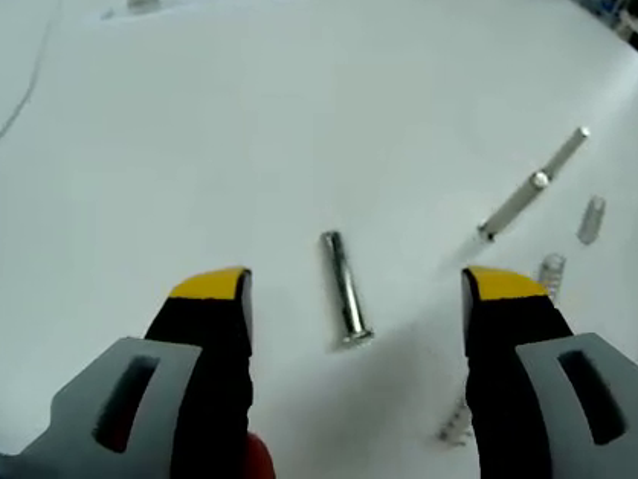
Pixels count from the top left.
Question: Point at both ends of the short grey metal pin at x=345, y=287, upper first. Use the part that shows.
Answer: x=331, y=230 and x=359, y=343

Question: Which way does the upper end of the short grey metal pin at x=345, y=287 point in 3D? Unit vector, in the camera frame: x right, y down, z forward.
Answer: (-0.18, -0.91, 0.38)

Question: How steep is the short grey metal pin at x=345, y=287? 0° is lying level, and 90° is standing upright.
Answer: 1 degree

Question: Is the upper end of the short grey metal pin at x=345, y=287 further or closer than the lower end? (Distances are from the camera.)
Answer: further

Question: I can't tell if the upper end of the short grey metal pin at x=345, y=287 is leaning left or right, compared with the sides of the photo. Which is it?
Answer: left

